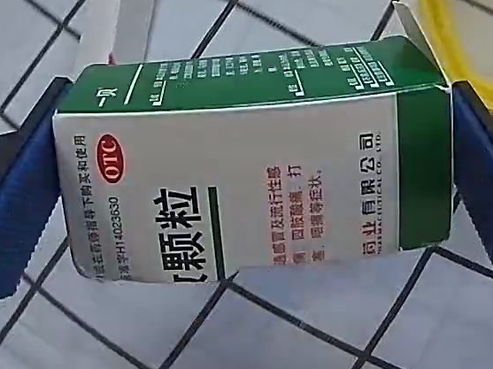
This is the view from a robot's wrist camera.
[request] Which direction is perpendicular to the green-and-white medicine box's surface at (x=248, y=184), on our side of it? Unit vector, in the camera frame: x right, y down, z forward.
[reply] [-0.01, 0.31, -0.95]
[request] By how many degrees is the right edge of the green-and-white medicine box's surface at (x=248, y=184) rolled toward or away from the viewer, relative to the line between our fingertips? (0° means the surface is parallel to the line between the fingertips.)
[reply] 1 degree away
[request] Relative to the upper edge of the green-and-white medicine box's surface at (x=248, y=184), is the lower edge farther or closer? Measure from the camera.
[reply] farther
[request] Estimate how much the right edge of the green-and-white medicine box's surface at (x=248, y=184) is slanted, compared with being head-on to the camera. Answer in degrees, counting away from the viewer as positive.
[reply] -1
